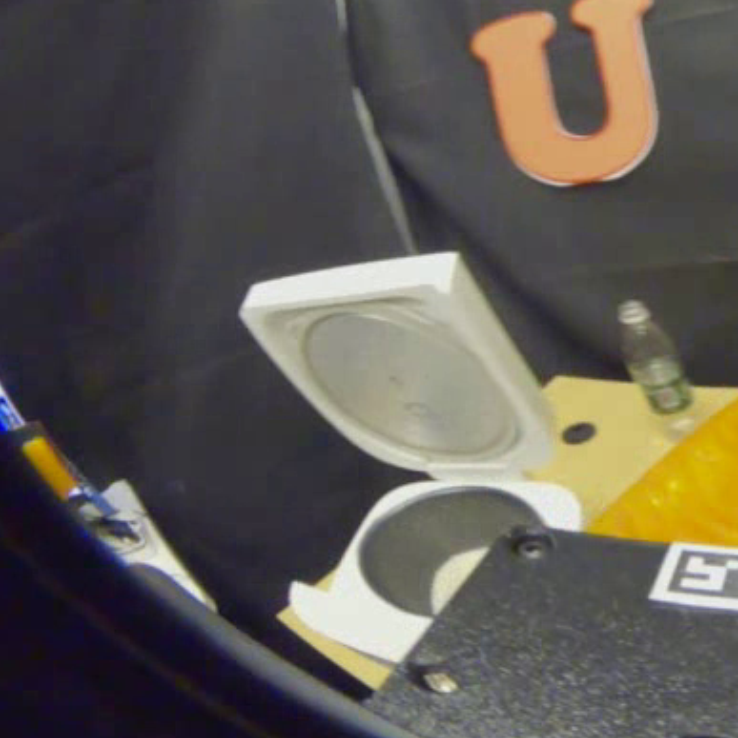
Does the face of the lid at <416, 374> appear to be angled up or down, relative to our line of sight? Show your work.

Normal (right, down, forward): [-0.43, 0.69, -0.59]
Result: Down.

